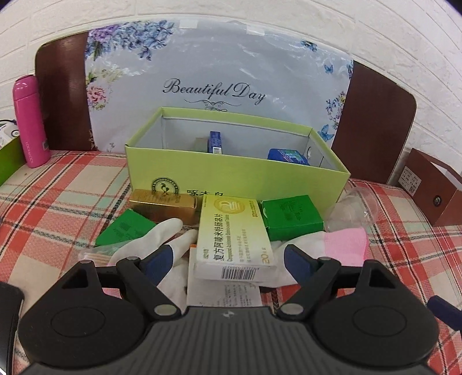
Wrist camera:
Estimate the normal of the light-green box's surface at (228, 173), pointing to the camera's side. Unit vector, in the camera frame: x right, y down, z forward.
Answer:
(0.00, 0.61, -0.79)
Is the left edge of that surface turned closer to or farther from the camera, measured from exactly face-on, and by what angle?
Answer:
1 deg farther.
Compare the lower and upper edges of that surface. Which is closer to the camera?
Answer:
Upper.
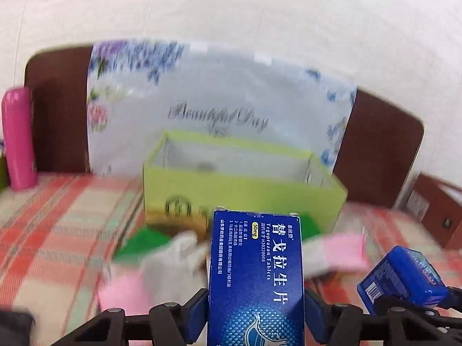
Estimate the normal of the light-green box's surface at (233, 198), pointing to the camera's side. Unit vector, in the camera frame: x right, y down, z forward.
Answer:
(0.05, 0.43, -0.90)
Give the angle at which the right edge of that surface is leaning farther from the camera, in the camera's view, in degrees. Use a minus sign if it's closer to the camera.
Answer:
4
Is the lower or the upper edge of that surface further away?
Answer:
Lower.
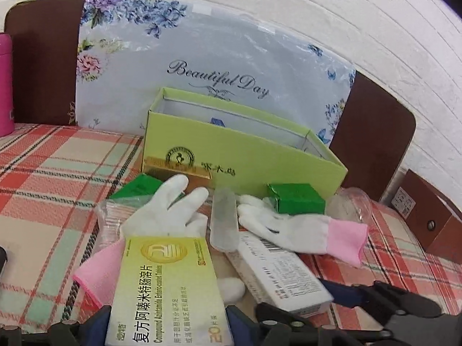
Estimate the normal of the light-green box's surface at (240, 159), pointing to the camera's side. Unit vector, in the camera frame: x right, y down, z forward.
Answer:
(0.09, 0.50, -0.86)
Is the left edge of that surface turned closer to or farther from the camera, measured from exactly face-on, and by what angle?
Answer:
8 deg closer.
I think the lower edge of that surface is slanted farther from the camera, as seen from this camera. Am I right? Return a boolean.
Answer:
True
